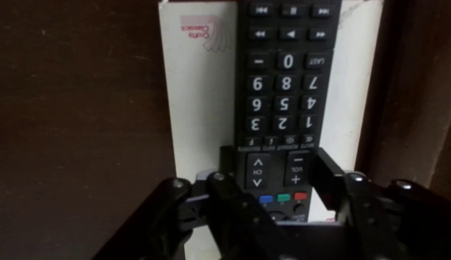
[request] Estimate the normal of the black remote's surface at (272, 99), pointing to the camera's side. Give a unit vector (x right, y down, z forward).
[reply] (0.16, 0.34, -0.93)
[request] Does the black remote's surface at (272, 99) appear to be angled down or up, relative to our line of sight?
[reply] down
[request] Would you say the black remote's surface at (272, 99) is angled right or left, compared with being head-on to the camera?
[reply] right
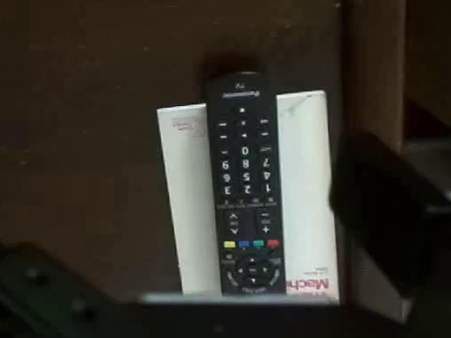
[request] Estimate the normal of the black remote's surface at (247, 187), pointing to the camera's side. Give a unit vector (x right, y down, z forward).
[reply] (0.08, 0.43, -0.90)
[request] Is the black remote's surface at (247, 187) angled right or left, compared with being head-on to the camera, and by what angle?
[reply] 7 degrees right
